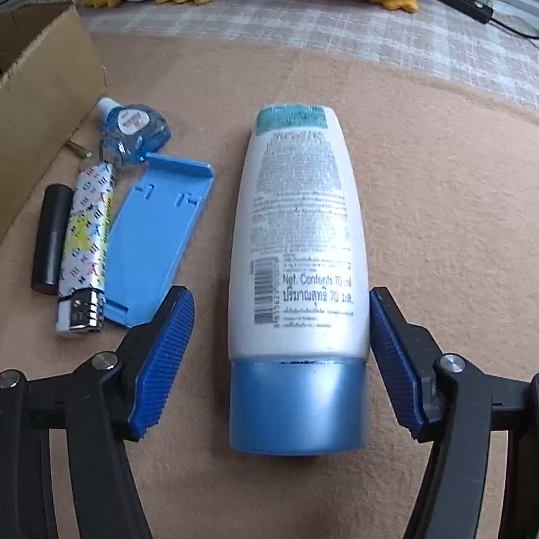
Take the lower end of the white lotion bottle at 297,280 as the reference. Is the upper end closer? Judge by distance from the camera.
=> No
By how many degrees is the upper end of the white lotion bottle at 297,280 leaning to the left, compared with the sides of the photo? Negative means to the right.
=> 2
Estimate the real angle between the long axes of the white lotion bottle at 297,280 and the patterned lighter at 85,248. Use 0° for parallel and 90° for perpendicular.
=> 11°
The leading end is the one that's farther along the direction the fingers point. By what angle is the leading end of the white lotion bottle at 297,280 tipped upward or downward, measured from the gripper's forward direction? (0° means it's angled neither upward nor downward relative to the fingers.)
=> Upward by 46°
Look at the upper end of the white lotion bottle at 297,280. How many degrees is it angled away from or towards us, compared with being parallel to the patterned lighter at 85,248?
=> Towards us by 5°
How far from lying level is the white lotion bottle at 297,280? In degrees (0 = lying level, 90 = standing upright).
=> 2°
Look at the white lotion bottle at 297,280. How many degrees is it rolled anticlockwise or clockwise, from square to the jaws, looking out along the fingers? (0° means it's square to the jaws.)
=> Anticlockwise by 1°
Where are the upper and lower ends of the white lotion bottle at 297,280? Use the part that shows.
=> 289,104 and 301,455
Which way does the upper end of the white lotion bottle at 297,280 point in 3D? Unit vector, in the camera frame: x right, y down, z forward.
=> [0.00, -0.95, 0.31]
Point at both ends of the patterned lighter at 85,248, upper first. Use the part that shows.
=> 98,160 and 79,336
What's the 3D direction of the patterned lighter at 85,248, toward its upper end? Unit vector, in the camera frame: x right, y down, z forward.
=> [-0.16, -0.90, 0.40]
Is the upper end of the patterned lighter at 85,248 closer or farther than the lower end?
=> Farther
